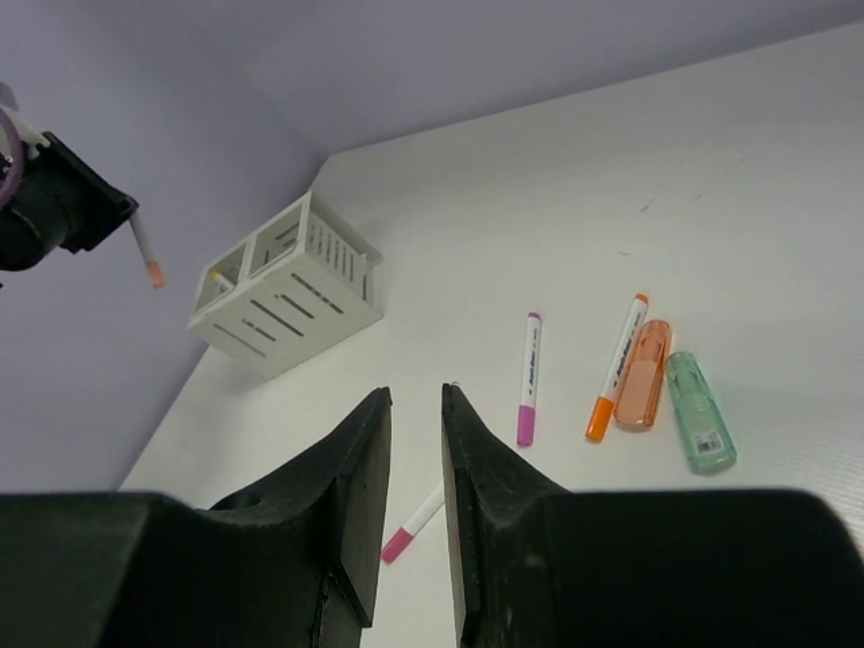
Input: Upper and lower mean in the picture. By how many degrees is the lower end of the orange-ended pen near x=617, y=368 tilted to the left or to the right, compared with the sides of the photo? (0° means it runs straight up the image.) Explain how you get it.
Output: Ends: lower x=591, y=441; upper x=643, y=294
Result: 19° to the left
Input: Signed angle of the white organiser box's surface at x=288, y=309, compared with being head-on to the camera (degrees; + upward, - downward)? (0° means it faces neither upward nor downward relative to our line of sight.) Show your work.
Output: Normal (right, down, forward): [0.10, 0.74, -0.67]
Result: -46
